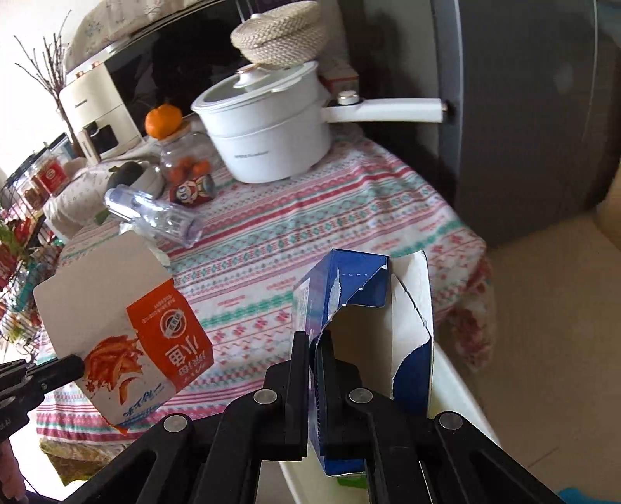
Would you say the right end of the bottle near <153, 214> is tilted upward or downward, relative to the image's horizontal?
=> Down
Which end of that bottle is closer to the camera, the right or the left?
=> Right
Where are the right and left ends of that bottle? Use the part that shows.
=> <202, 234> and <105, 193>
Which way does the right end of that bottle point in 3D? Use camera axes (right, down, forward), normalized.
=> x=0.92, y=0.35, z=-0.15
